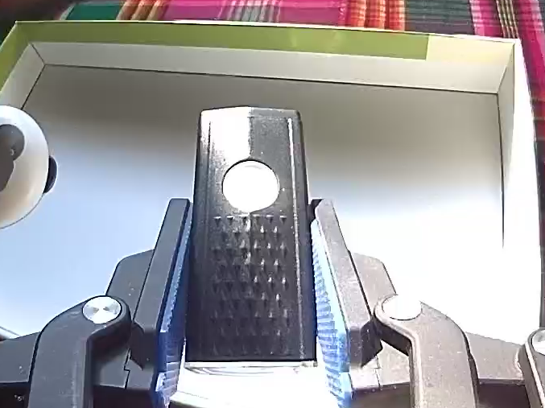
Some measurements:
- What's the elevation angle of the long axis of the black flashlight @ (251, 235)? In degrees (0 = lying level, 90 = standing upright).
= 3°.
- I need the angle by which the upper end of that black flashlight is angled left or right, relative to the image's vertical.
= 1° left.
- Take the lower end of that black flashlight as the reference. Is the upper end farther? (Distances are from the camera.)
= Yes.
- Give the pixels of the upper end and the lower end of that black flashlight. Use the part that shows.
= (249, 106) and (252, 363)
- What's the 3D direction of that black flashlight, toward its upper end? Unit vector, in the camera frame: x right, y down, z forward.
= (-0.03, -0.93, 0.37)
